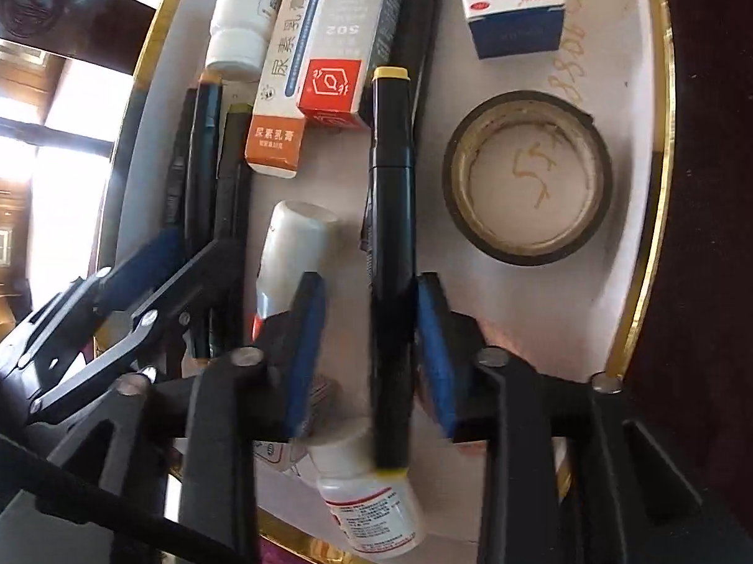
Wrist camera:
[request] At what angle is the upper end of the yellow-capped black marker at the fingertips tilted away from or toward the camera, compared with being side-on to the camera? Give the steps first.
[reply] Ends: upper <392, 65>; lower <391, 474>
Axis, lower to upper (right, down, forward): x=0.00, y=-1.00, z=-0.10
Result: 5° toward the camera
